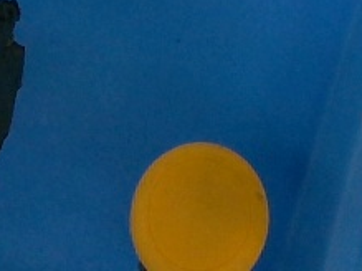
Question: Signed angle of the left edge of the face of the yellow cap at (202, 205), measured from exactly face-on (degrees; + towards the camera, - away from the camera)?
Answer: 2

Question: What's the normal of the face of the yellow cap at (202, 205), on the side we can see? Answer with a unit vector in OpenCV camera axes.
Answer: x=0.01, y=-0.20, z=-0.98

